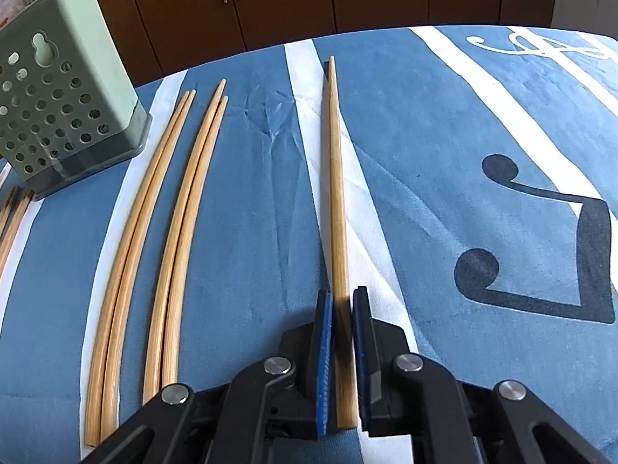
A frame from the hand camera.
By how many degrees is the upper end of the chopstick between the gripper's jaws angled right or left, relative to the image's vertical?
left by 3 degrees
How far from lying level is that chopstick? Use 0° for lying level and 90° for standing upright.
1 degree
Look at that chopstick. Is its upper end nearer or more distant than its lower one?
more distant
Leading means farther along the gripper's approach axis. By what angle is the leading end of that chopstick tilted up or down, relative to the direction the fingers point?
up by 36 degrees
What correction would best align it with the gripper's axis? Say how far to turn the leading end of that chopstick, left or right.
turn it right by 3 degrees
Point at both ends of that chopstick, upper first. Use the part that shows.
(330, 56) and (348, 429)
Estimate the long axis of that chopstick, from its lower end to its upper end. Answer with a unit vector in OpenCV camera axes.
x=0.02, y=-0.80, z=0.60
